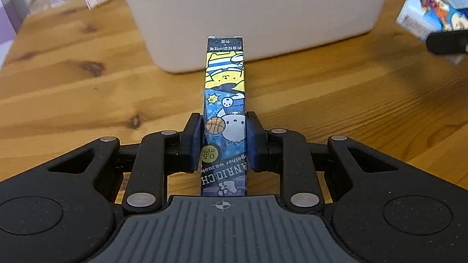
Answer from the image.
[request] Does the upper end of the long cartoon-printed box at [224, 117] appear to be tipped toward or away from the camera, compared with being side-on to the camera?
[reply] away from the camera
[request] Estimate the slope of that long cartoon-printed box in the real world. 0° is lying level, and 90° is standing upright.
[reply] 8 deg
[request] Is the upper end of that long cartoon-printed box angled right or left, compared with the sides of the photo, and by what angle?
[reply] right by 2 deg
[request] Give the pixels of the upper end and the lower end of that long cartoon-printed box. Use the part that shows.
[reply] [227, 37] and [221, 196]
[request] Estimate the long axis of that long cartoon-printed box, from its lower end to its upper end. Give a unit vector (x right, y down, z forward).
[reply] [0.02, -0.93, 0.38]
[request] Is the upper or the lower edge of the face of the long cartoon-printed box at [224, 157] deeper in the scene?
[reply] the upper edge
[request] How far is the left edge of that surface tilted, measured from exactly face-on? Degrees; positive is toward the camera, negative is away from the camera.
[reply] -3
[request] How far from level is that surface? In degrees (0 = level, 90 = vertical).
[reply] 14 deg
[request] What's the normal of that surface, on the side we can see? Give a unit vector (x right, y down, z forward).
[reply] [-0.03, -0.29, -0.96]
